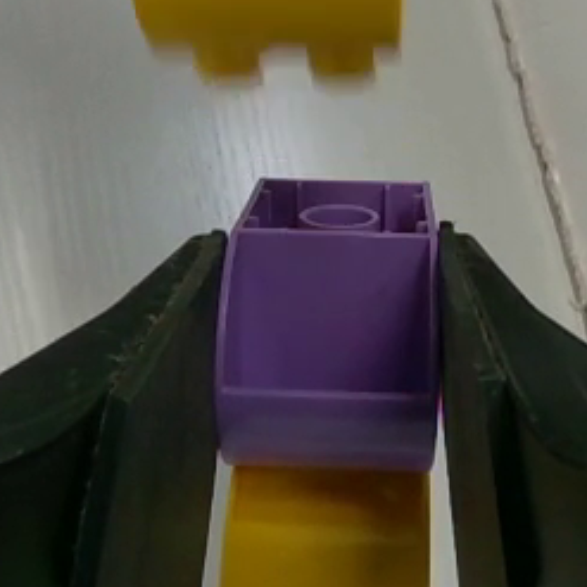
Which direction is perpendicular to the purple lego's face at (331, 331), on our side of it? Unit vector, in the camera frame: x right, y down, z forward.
x=-0.11, y=-0.08, z=-0.99
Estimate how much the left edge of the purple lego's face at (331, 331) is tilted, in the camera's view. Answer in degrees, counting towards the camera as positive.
-4
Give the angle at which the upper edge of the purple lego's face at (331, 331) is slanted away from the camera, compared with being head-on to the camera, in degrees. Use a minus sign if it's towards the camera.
2
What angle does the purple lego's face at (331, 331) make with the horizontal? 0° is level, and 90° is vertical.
28 deg
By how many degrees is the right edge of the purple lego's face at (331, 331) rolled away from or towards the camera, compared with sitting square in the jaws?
2 deg towards
